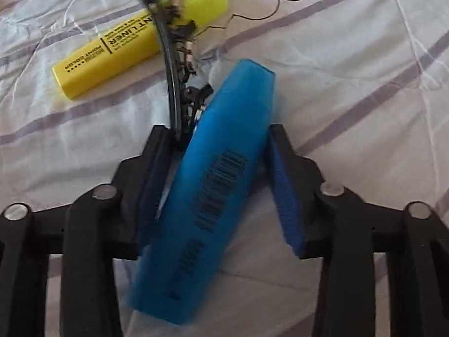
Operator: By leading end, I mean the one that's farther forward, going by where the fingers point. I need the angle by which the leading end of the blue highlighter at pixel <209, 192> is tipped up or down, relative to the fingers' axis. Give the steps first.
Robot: Ends: upper <256, 62>; lower <156, 317>
Axis, lower to upper (right, down, forward): (0.33, -0.91, 0.23)
Fingers: (-0.03, -0.58, 0.81)
Result: 41° up
